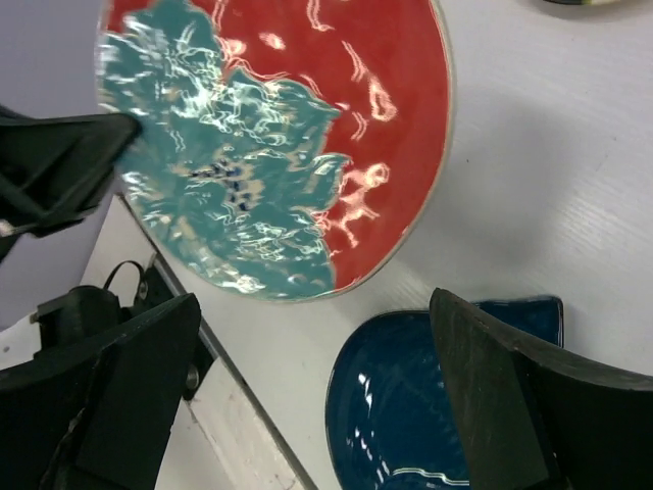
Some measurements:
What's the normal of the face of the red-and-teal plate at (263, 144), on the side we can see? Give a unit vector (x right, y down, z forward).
x=-0.46, y=0.21, z=-0.86
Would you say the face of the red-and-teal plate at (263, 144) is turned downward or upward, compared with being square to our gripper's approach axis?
upward
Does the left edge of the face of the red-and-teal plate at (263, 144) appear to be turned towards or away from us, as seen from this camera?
away from us
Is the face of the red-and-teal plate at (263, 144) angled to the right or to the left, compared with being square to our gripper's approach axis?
to the left
